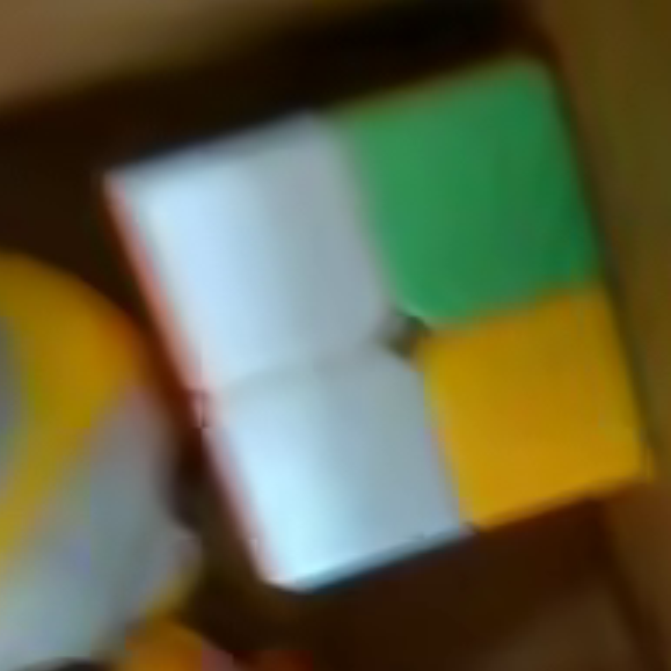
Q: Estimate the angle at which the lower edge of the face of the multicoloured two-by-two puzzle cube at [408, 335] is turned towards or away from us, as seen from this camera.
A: 3° away.
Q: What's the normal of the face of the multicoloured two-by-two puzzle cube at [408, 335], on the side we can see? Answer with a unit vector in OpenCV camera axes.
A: x=-0.01, y=0.05, z=-1.00
